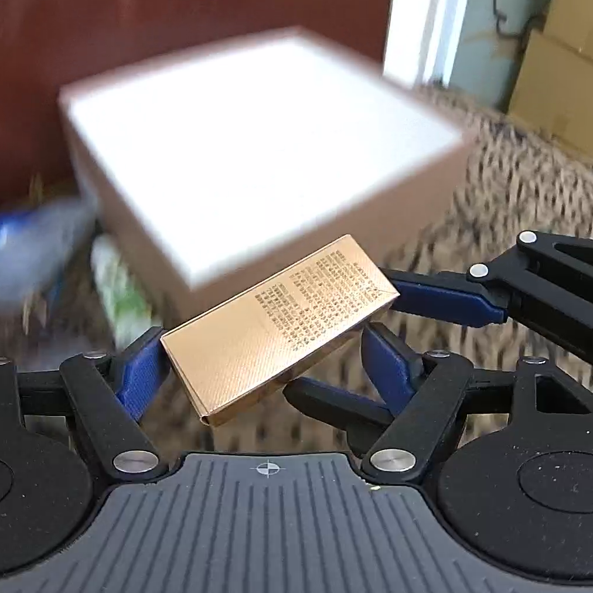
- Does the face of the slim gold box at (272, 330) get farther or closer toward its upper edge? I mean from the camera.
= farther
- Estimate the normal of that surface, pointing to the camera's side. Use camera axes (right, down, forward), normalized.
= [0.04, -0.46, -0.89]
